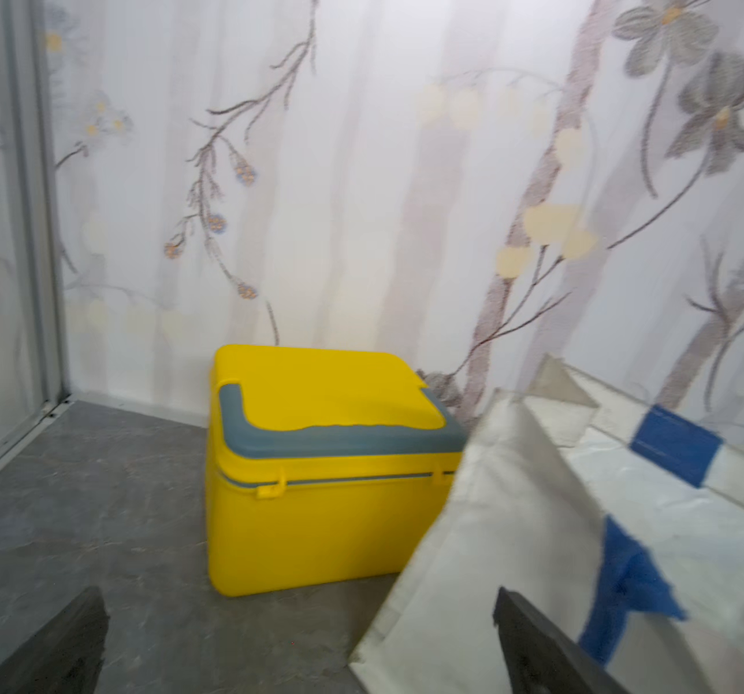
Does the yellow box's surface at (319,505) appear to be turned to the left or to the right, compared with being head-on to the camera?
Right.
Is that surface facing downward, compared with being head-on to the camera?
Yes.
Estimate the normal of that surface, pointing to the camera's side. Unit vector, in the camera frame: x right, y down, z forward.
[0.40, 0.38, -0.84]
